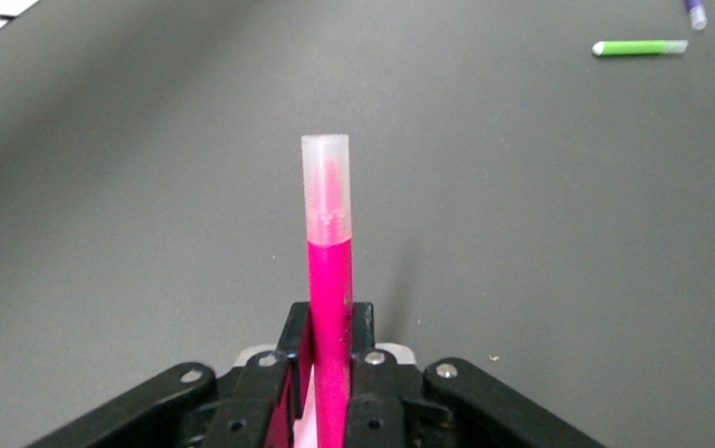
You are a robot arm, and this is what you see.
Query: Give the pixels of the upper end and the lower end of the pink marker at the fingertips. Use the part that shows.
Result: (327,135) and (335,447)
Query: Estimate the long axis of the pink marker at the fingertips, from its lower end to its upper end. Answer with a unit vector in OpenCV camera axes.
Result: (-0.01, -0.97, -0.22)
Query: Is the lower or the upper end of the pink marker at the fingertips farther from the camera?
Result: Lower
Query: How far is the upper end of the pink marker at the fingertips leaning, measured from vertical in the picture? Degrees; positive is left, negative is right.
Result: 1
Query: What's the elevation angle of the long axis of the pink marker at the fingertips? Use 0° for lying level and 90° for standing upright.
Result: 39°
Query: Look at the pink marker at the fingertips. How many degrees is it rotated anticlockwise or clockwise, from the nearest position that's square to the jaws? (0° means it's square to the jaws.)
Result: 0°
